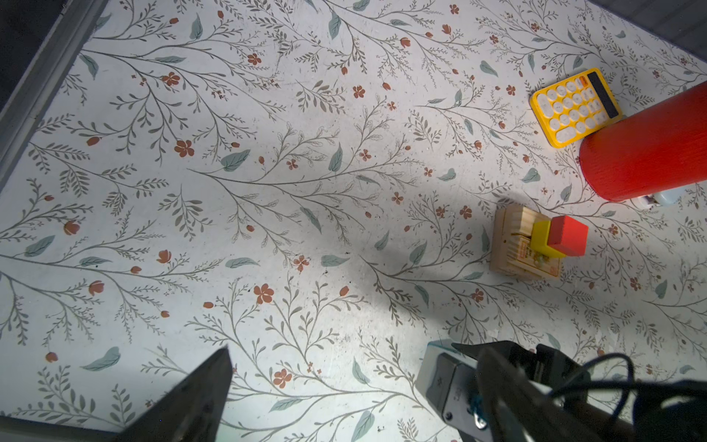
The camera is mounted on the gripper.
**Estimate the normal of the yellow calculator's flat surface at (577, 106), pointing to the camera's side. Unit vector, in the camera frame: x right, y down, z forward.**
x=0.15, y=-0.16, z=-0.98

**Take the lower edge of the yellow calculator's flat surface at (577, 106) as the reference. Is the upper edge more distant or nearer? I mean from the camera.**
more distant

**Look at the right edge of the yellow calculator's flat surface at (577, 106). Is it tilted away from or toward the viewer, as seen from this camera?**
away from the viewer

